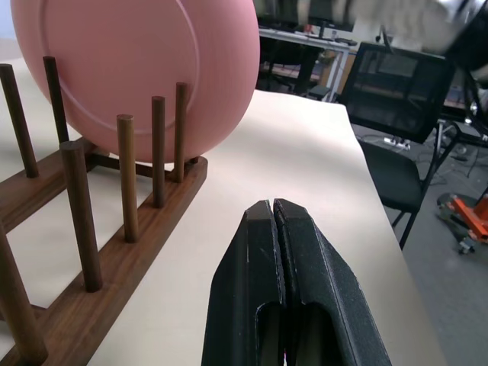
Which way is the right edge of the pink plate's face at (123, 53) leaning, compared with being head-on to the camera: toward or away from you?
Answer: Toward
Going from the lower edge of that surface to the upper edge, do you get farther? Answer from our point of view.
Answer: No
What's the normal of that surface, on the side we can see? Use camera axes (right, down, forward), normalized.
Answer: [-0.21, 0.52, -0.83]
